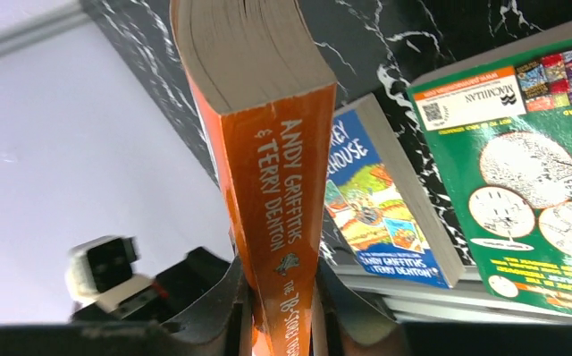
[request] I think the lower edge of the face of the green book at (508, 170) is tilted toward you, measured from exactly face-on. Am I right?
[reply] Nope.
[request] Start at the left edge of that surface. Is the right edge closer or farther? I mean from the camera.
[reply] Closer.
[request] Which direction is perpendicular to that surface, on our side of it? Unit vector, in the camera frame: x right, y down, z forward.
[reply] (-0.73, 0.54, -0.42)
